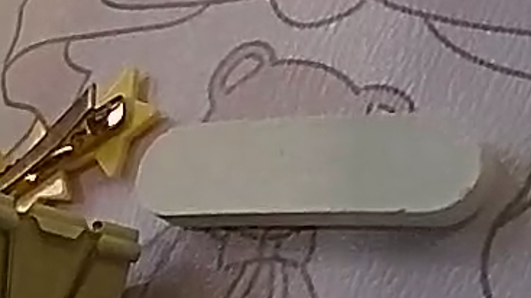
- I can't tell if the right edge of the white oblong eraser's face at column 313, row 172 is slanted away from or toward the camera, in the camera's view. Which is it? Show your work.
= Normal (right, down, forward): x=-0.48, y=-0.43, z=-0.76
Result: toward
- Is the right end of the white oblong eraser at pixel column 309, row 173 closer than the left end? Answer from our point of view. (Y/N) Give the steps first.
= Ends: right column 482, row 176; left column 137, row 178
Axis, left to right (right, down, forward): x=0.85, y=0.01, z=-0.53
Result: Y
